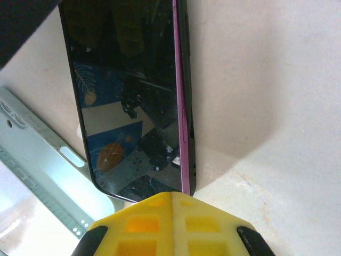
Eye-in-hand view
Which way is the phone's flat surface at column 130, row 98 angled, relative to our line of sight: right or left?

Left

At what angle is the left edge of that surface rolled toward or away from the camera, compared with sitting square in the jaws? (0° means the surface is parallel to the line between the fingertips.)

Away by 23 deg

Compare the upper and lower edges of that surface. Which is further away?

Lower

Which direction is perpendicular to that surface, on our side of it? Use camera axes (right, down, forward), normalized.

(-0.39, 0.30, -0.87)

